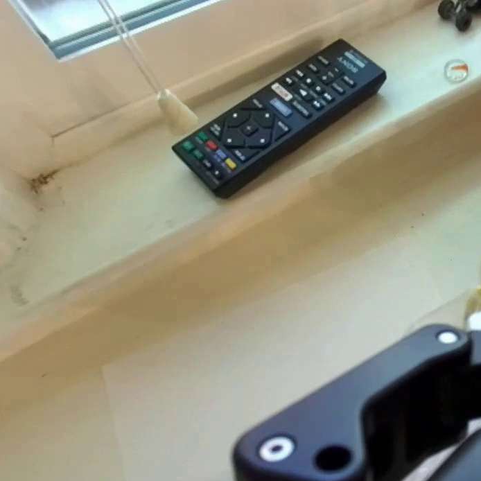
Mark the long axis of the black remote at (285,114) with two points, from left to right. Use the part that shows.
(195,176) and (373,53)
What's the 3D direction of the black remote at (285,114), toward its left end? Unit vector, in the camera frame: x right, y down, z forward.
(-0.77, 0.63, -0.07)
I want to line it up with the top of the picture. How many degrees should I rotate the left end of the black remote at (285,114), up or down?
Turn it 35° up.
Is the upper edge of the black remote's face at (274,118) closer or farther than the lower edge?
Farther.
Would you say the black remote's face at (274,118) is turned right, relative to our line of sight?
No.
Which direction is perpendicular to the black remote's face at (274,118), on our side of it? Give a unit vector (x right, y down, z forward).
(-0.30, -0.47, -0.83)
